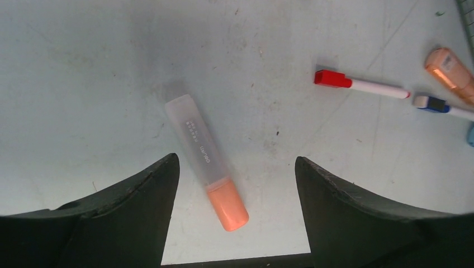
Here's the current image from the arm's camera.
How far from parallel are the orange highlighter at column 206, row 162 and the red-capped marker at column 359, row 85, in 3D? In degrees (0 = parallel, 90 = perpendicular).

58°

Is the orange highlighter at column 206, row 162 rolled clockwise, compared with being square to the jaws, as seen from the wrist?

no

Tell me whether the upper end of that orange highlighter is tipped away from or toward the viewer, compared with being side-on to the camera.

toward

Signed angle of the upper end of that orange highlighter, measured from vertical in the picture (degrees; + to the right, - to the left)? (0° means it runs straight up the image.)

-27

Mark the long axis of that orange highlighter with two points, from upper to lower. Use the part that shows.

column 174, row 99 and column 239, row 227

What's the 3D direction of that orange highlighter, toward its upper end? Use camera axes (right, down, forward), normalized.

(-0.43, -0.90, -0.09)

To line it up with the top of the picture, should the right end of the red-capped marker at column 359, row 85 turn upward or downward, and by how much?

turn it 12° up

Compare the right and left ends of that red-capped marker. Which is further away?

right

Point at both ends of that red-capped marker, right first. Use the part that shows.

column 410, row 95 and column 314, row 76

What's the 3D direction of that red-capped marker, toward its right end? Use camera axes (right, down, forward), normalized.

(0.95, 0.10, 0.29)

